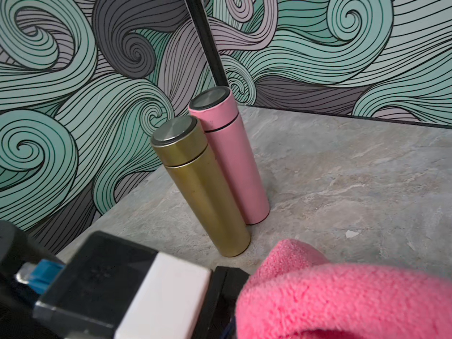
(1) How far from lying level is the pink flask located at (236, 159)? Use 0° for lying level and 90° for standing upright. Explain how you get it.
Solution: Ends: upper (207, 90); lower (261, 220)
Axis, lower to upper (right, down, forward): (-0.37, -0.74, -0.56)
Up: (-0.34, -0.77, -0.55)
Result: 87 deg.
